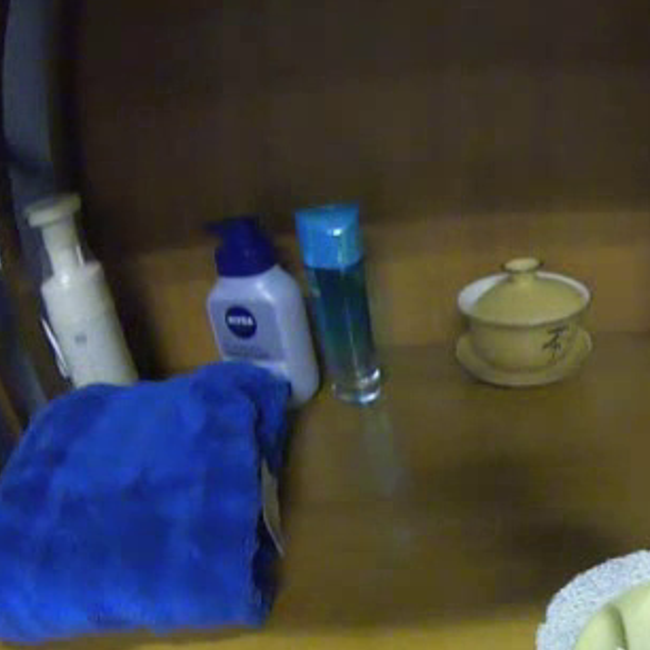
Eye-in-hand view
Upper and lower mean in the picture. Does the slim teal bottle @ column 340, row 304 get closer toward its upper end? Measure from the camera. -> yes
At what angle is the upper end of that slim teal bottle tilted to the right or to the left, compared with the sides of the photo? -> 9° to the left
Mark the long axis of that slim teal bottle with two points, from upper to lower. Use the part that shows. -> column 327, row 205 and column 359, row 404
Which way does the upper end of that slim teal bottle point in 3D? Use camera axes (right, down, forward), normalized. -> [-0.17, -0.91, -0.38]
